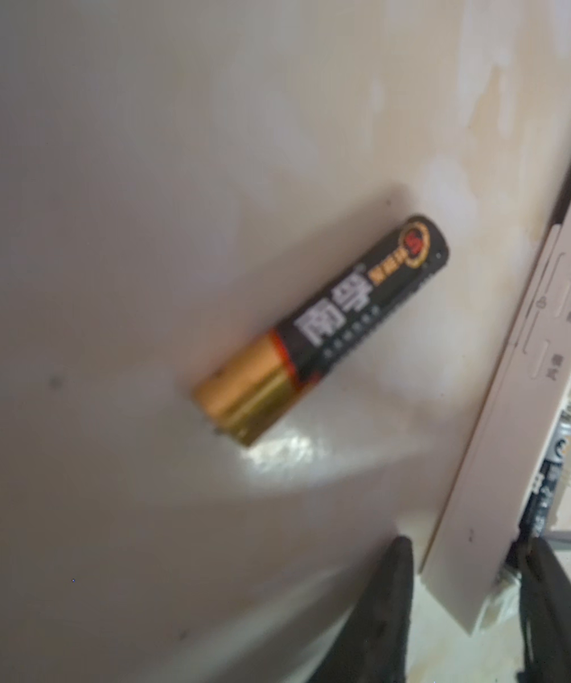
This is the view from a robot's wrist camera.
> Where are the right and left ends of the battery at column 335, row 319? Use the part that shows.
column 437, row 227 and column 216, row 427
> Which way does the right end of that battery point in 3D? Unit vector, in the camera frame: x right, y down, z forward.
x=0.74, y=-0.67, z=0.10
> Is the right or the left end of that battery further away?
The right end.
